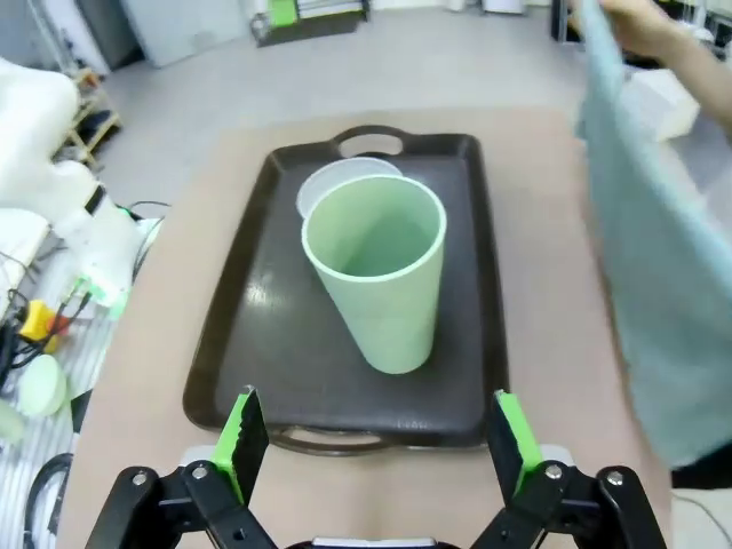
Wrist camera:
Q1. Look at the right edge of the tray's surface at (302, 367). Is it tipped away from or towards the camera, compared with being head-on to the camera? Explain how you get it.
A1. Normal (right, down, forward): x=-0.17, y=-0.59, z=-0.79
Result: towards

